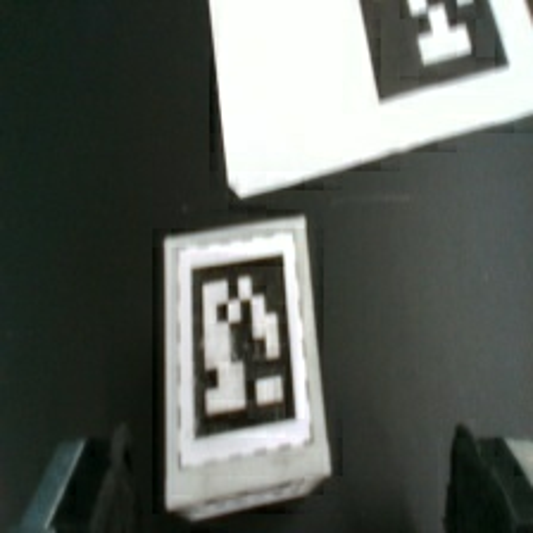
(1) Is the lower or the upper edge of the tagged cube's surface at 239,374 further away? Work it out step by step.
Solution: Normal (right, down, forward): [0.04, -0.40, -0.91]
Result: The upper edge.
